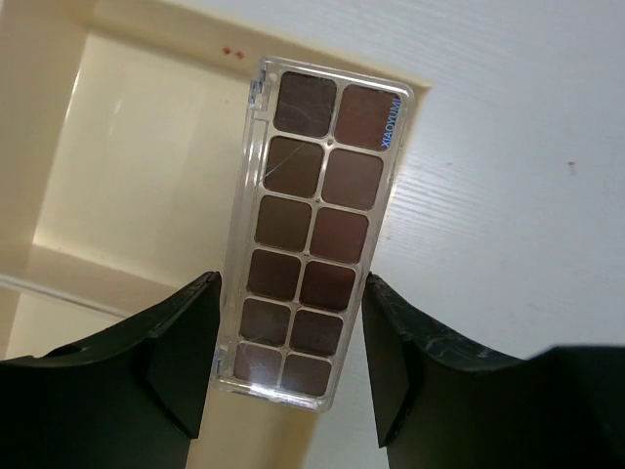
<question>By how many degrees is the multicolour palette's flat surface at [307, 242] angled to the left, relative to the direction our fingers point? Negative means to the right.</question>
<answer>5</answer>
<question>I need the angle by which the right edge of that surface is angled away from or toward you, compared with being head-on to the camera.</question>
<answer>toward me by 4 degrees</answer>
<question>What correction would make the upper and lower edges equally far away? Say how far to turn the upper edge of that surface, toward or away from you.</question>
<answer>turn it away from me by 15 degrees</answer>
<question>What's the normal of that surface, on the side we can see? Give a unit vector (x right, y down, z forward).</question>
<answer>[-0.06, 0.23, -0.97]</answer>
